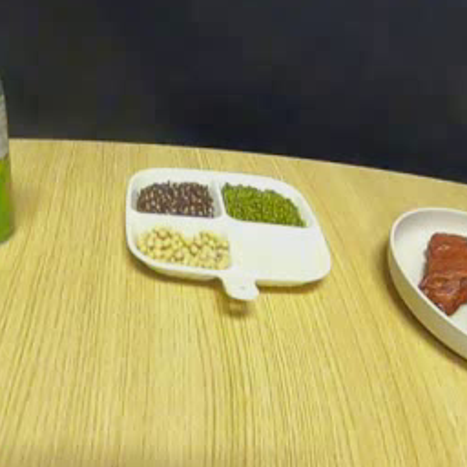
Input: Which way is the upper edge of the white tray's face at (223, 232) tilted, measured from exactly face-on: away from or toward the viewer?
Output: Away from the viewer.
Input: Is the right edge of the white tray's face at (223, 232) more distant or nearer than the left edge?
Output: More distant.
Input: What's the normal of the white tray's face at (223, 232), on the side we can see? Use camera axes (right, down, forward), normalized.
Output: x=0.13, y=-0.83, z=-0.55
